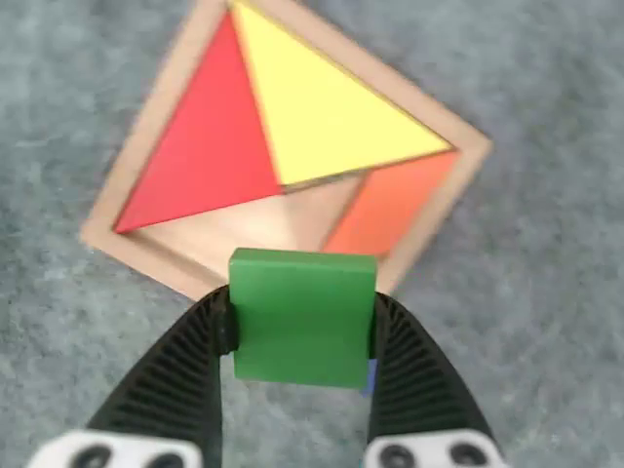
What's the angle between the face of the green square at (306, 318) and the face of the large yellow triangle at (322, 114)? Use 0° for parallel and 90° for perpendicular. 10°.
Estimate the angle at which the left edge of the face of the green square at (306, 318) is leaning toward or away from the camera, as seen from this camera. 7° away from the camera.
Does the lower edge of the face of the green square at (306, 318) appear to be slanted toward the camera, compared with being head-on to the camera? No.
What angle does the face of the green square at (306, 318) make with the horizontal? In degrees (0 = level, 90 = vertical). 10°.
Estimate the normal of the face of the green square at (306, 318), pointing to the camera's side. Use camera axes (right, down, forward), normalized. (-0.09, 0.35, -0.93)
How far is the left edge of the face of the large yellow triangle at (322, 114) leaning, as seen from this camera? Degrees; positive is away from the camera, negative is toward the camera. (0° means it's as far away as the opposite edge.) -5
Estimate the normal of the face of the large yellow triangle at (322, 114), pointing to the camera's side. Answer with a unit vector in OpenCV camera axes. (0.07, 0.27, -0.96)
